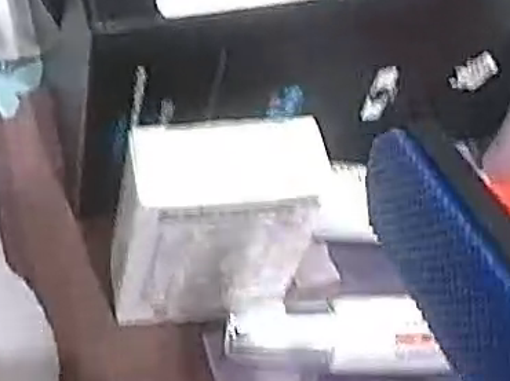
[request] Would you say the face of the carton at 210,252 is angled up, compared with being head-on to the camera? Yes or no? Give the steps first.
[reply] Normal (right, down, forward): (0.20, 0.82, -0.54)
Result: no
